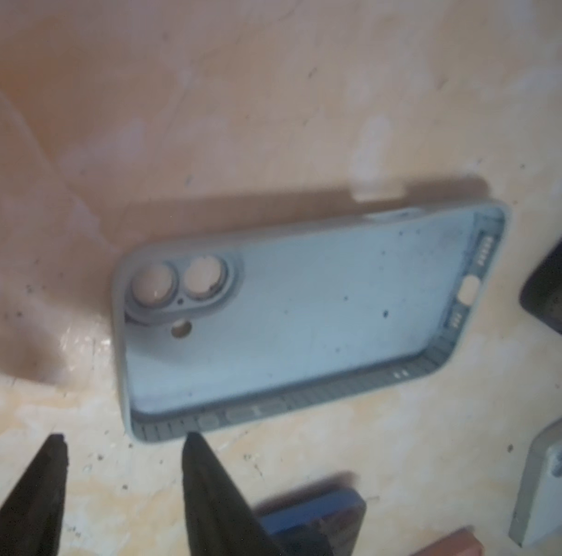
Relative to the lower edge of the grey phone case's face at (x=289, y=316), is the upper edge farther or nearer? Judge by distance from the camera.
Nearer
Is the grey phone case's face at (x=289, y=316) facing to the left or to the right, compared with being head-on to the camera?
Right
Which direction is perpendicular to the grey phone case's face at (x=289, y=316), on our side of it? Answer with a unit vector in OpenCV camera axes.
x=0.59, y=0.40, z=-0.71
